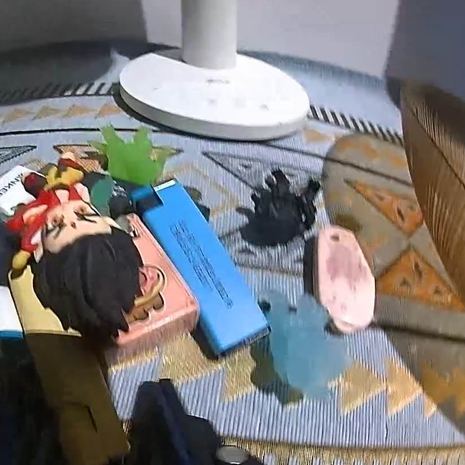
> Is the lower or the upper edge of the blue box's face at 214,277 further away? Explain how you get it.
Normal (right, down, forward): (0.21, -0.50, -0.84)
Result: The upper edge.
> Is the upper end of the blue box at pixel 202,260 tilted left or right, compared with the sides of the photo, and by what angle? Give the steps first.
Ends: upper 149,180; lower 249,344
Result: Left by 32 degrees.
